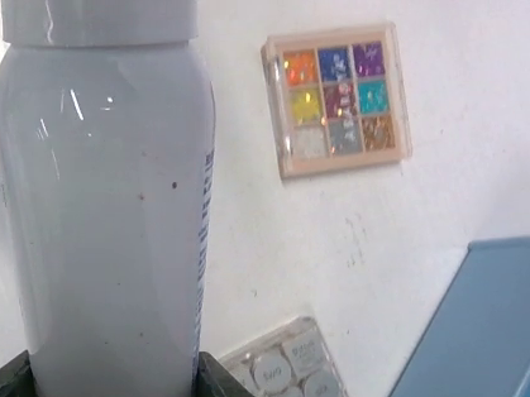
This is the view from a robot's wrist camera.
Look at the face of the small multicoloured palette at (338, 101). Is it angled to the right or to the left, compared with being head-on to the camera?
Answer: To the right
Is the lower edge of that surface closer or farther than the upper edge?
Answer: Closer
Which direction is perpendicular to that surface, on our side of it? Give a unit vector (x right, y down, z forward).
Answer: x=0.36, y=-0.15, z=-0.92
